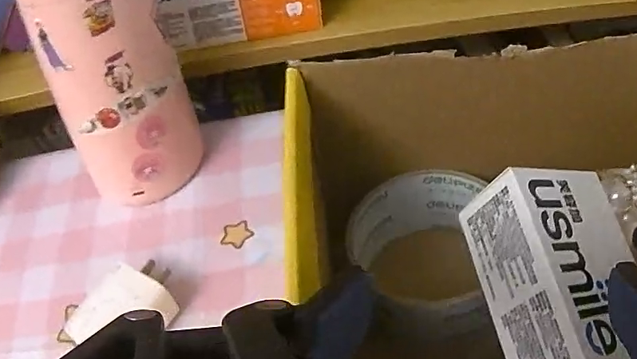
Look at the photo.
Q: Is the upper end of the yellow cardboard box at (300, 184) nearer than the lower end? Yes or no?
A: No.
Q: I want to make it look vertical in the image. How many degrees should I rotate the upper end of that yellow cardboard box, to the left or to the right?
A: Turn it right by 4°.
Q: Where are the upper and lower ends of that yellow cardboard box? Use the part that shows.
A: (296, 67) and (310, 301)
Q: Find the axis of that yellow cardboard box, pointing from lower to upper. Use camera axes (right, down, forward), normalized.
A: (-0.06, -0.78, 0.62)
